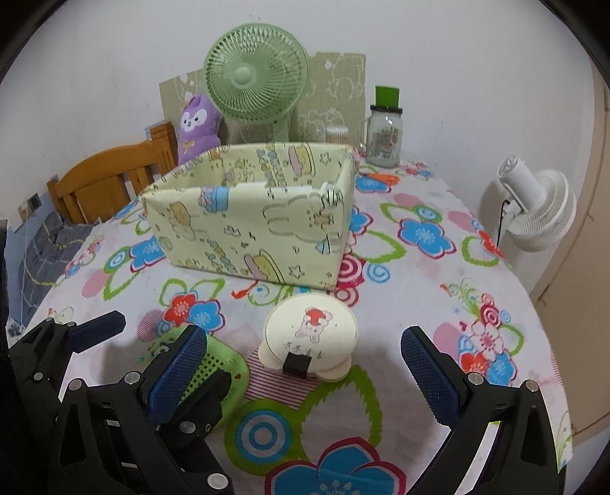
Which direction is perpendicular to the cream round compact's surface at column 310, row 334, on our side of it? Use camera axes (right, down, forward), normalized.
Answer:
[-0.03, -0.77, -0.63]
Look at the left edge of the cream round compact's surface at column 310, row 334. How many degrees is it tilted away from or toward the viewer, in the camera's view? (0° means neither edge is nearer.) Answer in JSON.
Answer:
{"direction": "away", "degrees": 1}
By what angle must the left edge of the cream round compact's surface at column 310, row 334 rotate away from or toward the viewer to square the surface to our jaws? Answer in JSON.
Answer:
{"turn": "toward", "degrees": 2}
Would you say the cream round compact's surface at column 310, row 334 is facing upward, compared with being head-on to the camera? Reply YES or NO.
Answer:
YES
